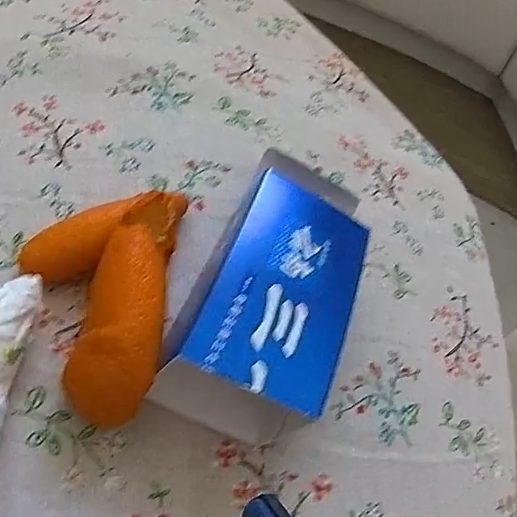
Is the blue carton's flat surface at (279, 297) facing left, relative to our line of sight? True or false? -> False.
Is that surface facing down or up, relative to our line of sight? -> Up.
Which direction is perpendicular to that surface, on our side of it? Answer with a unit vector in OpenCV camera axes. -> (0.33, -0.57, -0.76)
